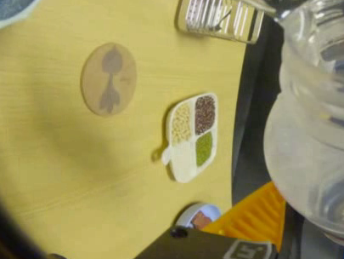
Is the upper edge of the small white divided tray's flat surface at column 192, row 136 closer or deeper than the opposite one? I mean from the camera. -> Closer.
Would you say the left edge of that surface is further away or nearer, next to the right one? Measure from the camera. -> Nearer.
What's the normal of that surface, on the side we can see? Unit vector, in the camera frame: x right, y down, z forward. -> (0.78, 0.21, -0.58)
